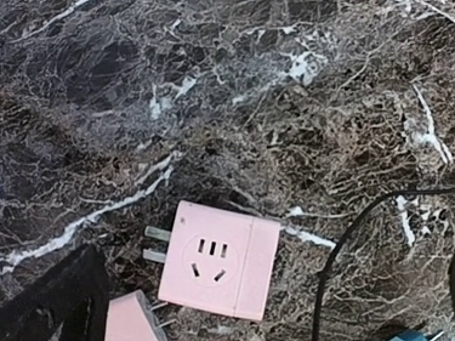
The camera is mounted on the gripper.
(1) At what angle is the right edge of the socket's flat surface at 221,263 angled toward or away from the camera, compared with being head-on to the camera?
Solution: 2 deg toward the camera.
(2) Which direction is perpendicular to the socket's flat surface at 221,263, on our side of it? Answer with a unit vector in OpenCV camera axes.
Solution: (-0.02, -0.18, -0.98)
